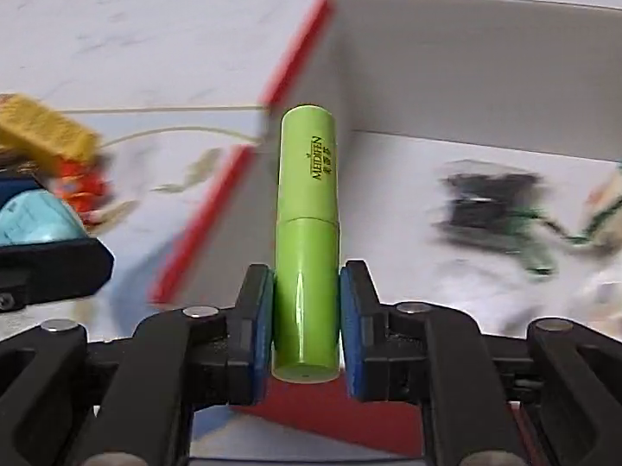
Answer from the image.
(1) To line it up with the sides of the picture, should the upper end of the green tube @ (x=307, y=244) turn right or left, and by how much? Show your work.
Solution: Ends: upper (x=310, y=104); lower (x=304, y=382)
Result: Turn it 1 degree left.
